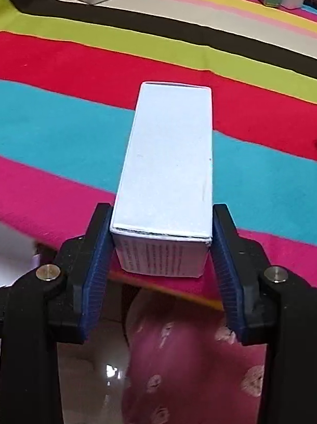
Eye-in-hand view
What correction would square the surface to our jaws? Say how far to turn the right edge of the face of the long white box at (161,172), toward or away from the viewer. turn it 1° away from the viewer
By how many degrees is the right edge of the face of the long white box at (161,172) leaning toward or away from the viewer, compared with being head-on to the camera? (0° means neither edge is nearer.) 0°
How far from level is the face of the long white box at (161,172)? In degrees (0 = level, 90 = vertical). 8°
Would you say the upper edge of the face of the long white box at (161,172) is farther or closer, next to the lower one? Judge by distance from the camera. farther
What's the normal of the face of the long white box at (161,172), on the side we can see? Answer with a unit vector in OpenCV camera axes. x=-0.02, y=-0.49, z=-0.87
